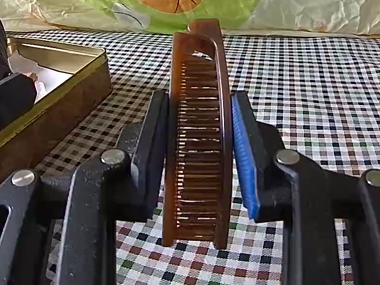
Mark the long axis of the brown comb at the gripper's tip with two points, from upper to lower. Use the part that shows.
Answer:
(197, 19) and (198, 248)
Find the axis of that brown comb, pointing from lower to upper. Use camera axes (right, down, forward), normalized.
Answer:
(0.01, -0.97, 0.23)
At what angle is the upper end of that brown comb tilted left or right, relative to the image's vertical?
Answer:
0°
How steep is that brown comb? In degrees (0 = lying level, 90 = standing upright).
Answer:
35°
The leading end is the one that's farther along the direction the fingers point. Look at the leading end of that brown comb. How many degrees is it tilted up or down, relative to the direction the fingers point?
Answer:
up by 39°
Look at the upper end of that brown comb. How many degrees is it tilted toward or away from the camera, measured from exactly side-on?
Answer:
away from the camera by 17°
